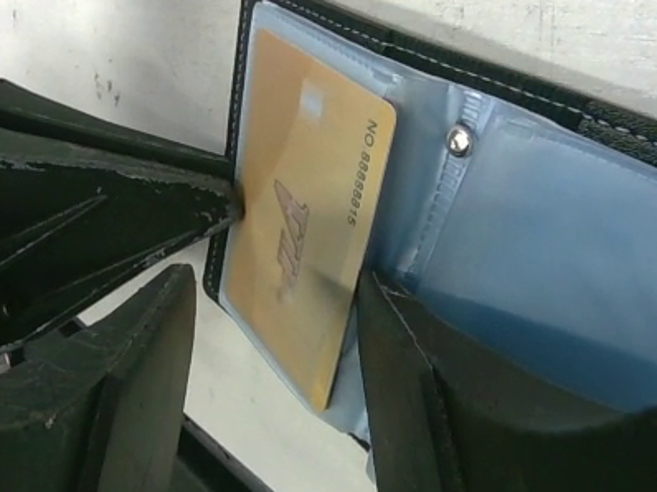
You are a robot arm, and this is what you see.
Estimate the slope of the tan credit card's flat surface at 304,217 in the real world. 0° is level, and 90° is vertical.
5°.
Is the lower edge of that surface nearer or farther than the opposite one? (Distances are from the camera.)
Farther.
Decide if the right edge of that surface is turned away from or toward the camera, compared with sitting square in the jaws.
Toward the camera.
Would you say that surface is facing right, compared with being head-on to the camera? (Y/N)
N
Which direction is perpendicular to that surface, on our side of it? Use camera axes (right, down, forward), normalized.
[-0.78, 0.18, -0.60]
